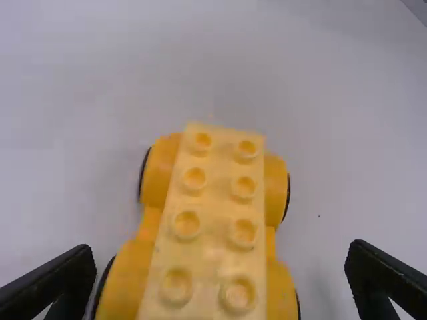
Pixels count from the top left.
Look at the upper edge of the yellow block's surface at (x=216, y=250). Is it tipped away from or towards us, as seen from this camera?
Away.
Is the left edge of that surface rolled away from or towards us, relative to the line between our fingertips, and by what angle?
7 deg towards.
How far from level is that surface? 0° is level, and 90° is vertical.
1 deg.
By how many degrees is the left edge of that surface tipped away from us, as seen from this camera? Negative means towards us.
-7
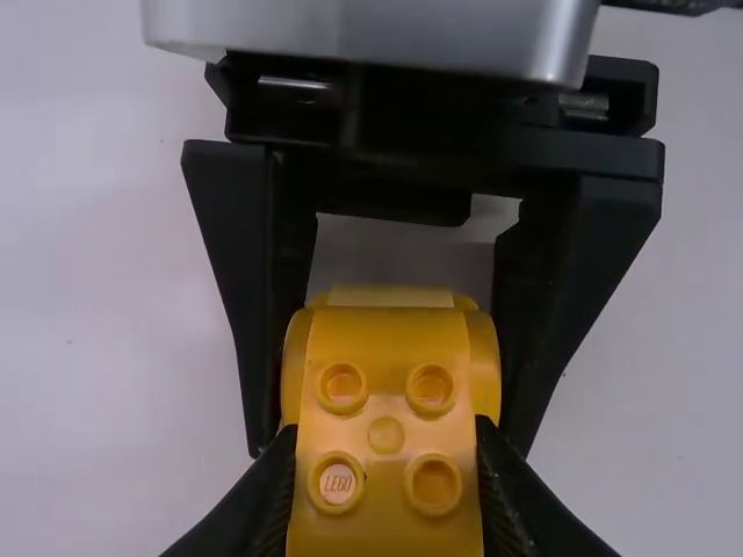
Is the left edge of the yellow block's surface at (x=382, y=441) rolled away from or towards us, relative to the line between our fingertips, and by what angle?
1 deg towards.
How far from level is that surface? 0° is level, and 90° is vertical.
2 deg.
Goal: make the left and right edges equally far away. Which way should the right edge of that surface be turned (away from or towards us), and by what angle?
Turn it 1 deg towards us.
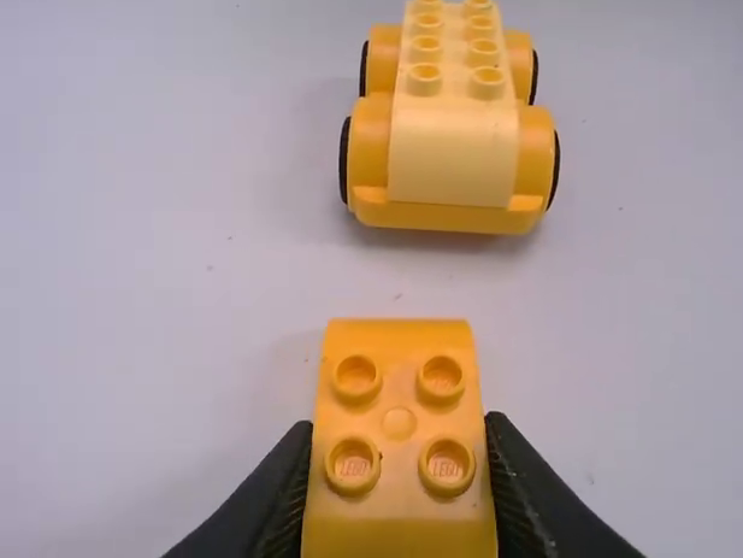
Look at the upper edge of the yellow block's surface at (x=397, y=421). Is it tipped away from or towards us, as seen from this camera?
Away.
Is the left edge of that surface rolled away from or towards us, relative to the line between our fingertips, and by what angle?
0 deg.
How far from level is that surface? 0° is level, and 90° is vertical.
2 deg.
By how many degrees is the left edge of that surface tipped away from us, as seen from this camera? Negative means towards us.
0
